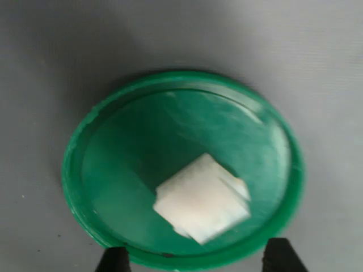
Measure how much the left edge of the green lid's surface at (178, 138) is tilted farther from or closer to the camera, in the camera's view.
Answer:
1° farther from the camera
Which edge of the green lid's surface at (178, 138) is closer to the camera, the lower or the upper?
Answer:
the upper edge
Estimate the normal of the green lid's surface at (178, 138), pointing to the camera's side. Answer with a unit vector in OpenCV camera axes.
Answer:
[-0.01, 0.49, -0.87]
